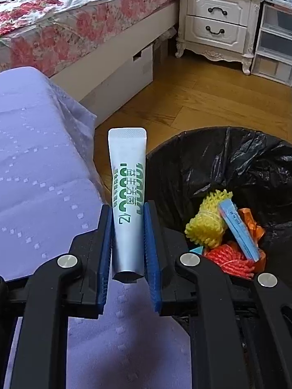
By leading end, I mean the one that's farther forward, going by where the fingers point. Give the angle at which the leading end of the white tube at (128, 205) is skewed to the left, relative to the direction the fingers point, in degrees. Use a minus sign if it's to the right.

0

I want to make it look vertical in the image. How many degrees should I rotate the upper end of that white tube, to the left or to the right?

0°.

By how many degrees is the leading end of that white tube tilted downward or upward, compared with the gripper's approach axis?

Up by 35°.

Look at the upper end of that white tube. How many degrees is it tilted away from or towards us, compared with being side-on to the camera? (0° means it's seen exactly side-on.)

Away by 30°.

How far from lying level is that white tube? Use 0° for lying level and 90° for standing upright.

4°.

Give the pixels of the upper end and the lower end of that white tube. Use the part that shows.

(128, 127) and (128, 283)

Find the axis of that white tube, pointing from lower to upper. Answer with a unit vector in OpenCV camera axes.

[-0.04, -0.87, 0.50]

